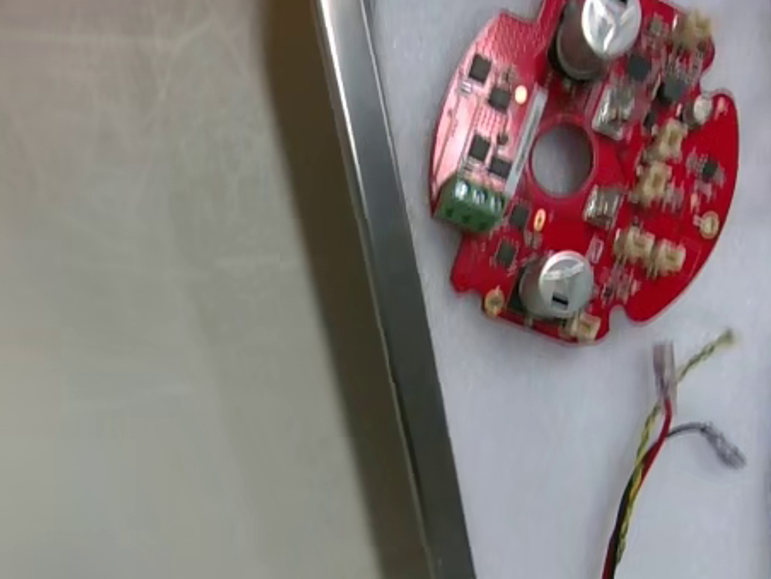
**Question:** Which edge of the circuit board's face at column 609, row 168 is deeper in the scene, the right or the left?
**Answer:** the right edge

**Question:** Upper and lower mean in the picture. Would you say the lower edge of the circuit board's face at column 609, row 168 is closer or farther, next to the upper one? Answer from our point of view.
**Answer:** closer

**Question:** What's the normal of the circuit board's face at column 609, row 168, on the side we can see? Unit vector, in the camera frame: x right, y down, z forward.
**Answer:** x=0.19, y=-0.09, z=-0.98

